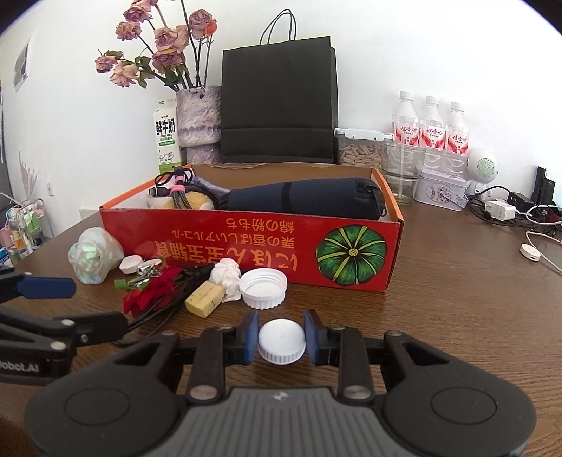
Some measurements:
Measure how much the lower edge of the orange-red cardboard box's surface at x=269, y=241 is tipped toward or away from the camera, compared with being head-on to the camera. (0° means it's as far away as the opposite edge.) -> 31° away from the camera.
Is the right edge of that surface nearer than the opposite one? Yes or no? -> Yes.
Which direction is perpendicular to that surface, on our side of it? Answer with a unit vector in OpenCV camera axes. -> x=-0.22, y=0.46, z=-0.86
